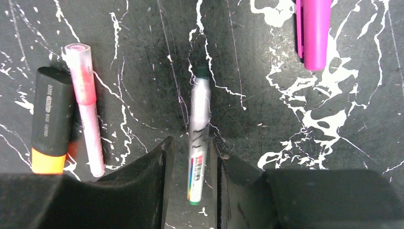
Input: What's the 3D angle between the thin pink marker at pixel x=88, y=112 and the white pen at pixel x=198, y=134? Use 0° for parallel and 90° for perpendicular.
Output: 10 degrees
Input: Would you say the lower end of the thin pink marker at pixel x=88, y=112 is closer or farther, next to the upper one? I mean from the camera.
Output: Farther
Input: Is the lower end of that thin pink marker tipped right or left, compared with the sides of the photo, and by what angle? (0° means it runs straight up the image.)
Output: Right by 9 degrees
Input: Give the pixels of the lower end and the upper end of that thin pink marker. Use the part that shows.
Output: x=99, y=176 and x=77, y=43
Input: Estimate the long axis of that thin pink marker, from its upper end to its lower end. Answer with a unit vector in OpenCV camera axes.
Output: [-0.19, 0.79, 0.58]
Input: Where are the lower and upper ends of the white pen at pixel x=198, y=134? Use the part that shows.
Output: x=193, y=205 and x=203, y=66
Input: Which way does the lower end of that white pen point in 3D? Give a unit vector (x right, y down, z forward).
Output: [-0.07, 0.87, 0.49]
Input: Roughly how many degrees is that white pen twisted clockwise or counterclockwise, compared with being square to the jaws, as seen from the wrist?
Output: Clockwise by 4 degrees
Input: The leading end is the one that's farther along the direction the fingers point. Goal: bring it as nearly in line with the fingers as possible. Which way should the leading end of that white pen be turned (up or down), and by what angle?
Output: Turn it down by 70 degrees
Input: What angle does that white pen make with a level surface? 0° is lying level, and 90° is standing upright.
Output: 5 degrees
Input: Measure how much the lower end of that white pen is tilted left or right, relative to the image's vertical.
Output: Left by 4 degrees
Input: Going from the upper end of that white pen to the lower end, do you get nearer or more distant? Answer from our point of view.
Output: More distant
